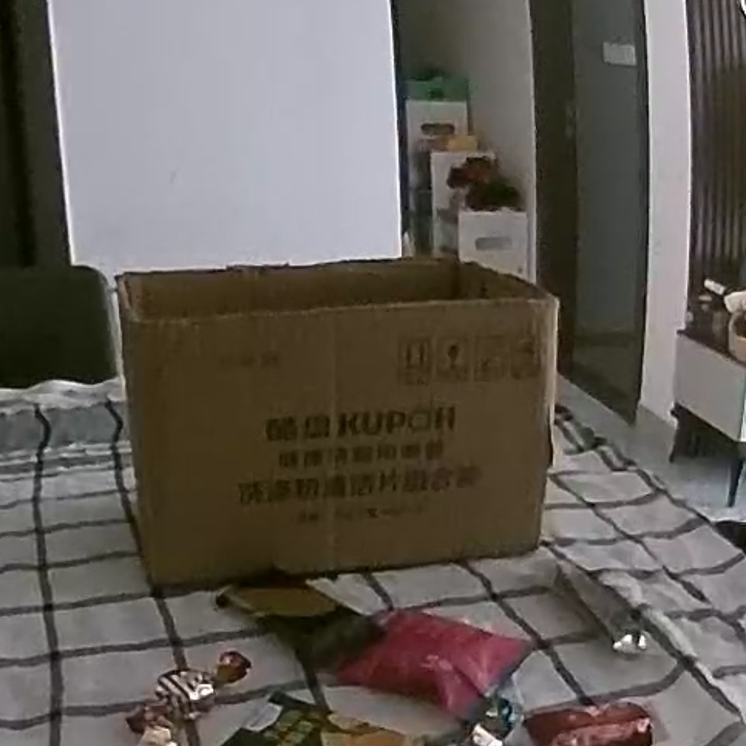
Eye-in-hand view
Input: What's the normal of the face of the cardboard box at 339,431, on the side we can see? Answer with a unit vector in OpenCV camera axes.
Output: [0.26, 0.28, -0.92]
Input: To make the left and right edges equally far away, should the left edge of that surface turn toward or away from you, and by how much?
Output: Turn it away from me by 14 deg
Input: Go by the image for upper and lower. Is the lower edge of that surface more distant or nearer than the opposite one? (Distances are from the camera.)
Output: More distant
